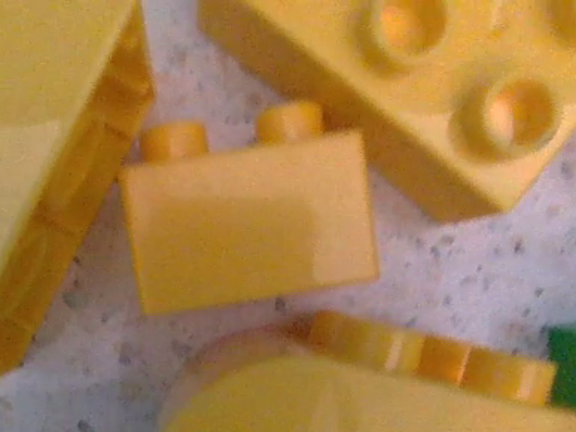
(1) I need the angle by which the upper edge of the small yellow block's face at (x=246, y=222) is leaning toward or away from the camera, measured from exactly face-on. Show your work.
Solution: Normal (right, down, forward): (0.14, -0.07, -0.99)
Result: 3° away
